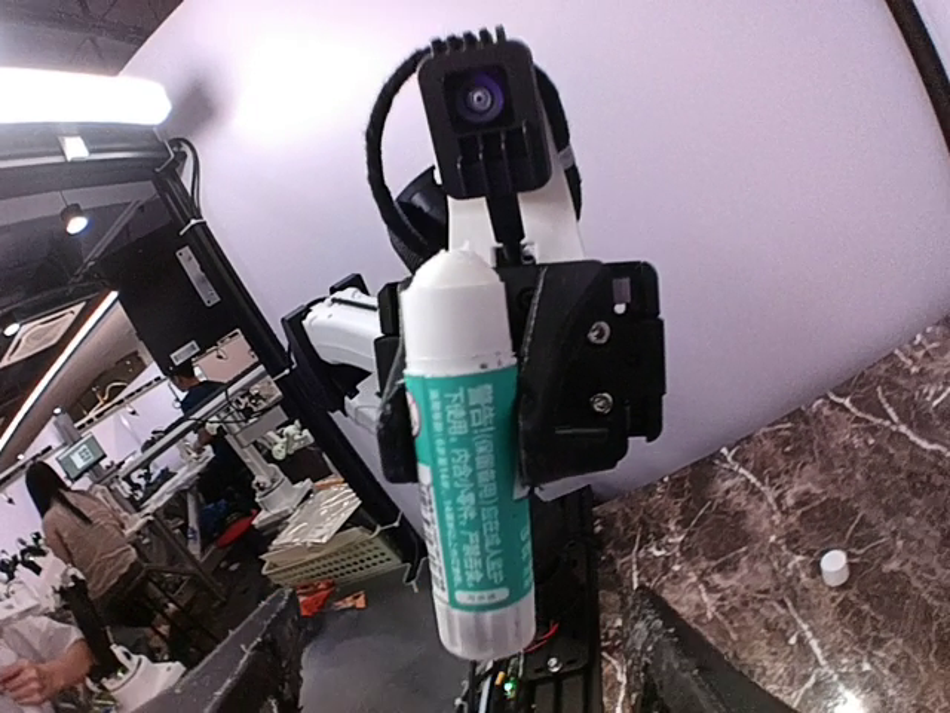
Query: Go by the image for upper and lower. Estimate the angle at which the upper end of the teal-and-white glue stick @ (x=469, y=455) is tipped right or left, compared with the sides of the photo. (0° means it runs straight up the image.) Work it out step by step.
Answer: Ends: upper (x=446, y=251); lower (x=492, y=659)
Result: 6 degrees left
